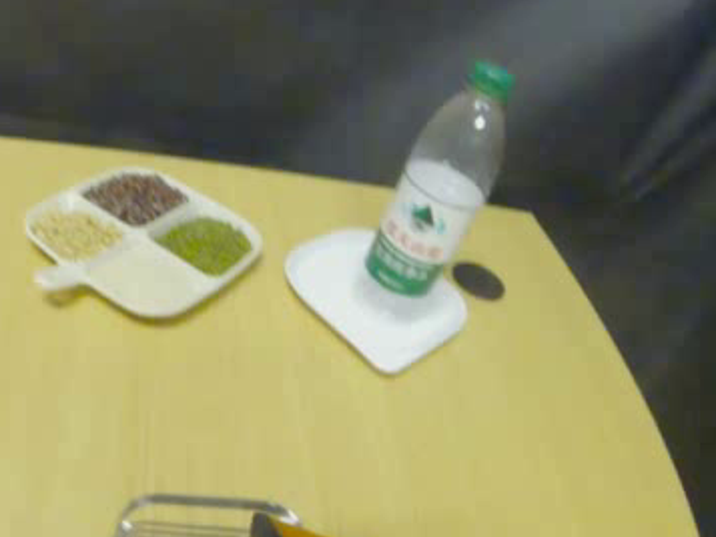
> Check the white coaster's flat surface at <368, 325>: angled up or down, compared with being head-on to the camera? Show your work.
Normal (right, down, forward): [0.25, -0.76, -0.60]
Result: Up.
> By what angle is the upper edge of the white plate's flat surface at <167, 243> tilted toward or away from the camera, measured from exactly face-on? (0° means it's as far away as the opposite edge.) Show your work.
Normal (right, down, forward): [0.32, -0.75, -0.58]
Result: 52° away.
